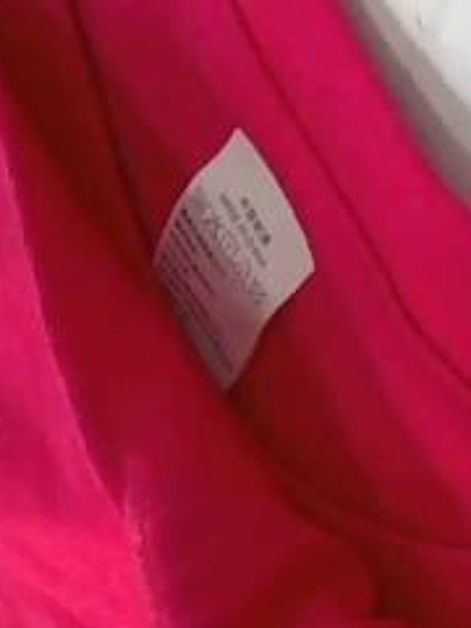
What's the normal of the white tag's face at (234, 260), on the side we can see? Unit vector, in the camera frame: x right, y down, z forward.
x=-0.67, y=0.09, z=-0.73

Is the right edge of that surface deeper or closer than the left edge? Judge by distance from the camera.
closer

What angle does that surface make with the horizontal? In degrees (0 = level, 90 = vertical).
10 deg

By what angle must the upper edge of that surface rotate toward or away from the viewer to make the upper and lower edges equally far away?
turn it 4 deg away from the viewer

